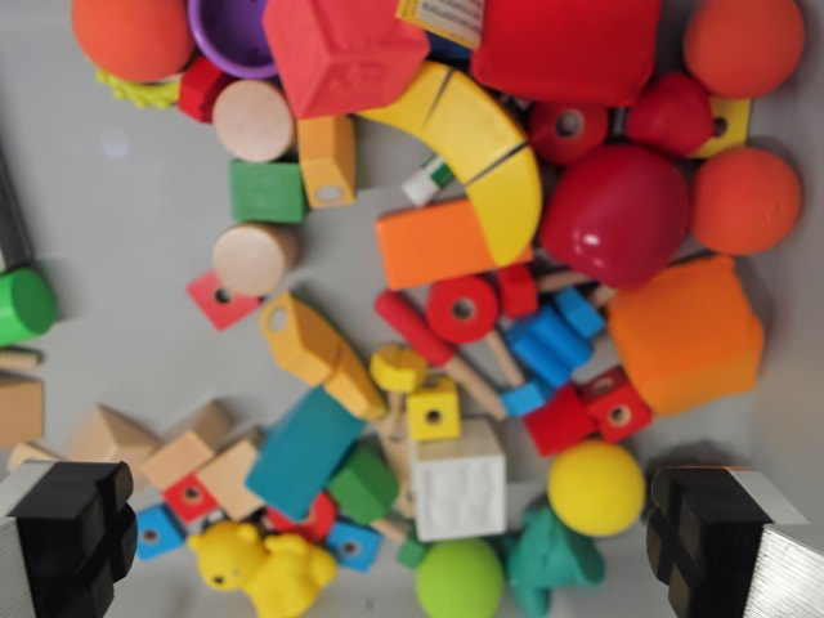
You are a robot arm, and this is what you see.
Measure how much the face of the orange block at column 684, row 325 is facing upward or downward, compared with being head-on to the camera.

12° upward

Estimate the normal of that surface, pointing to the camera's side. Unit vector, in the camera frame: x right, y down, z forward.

(-0.15, -0.22, -0.96)

